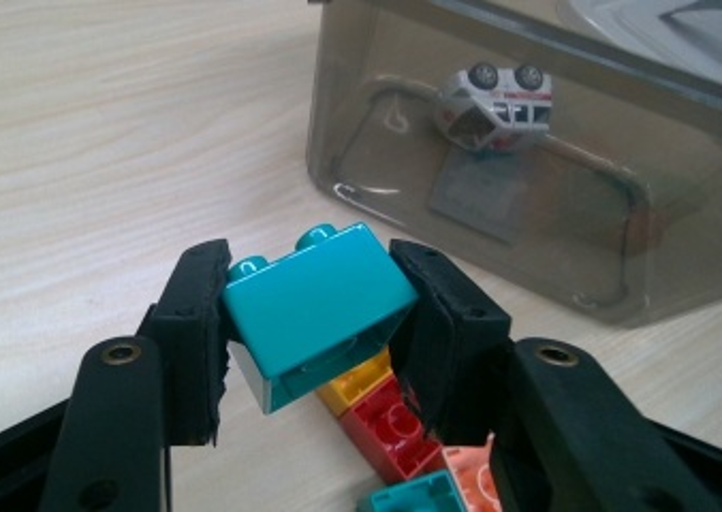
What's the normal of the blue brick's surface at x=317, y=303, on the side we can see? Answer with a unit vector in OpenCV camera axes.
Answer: x=0.18, y=-0.43, z=-0.89
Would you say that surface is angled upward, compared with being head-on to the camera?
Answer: yes
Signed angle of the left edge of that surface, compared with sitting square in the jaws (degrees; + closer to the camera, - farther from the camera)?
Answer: 0
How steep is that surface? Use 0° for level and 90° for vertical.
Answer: 8°
